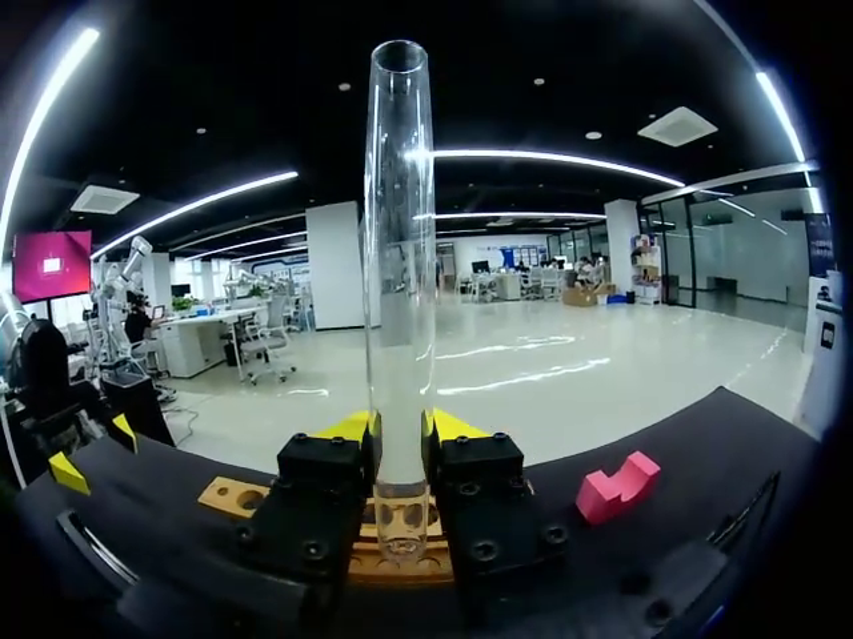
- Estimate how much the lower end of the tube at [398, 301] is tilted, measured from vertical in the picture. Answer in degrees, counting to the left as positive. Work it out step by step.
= Ends: lower [404, 562]; upper [399, 41]
Result: -1
